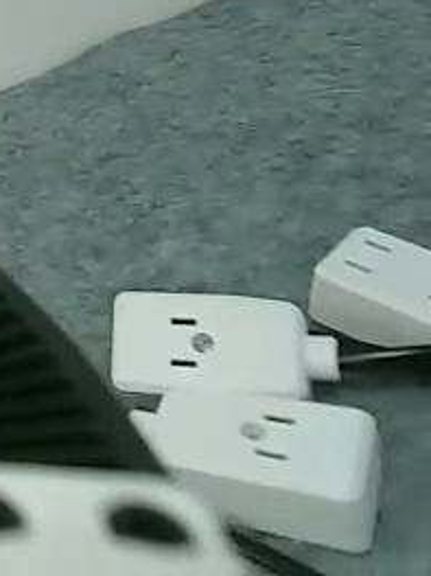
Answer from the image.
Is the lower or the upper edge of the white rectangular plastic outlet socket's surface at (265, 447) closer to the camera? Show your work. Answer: Normal (right, down, forward): (-0.15, -0.71, -0.69)
Result: lower
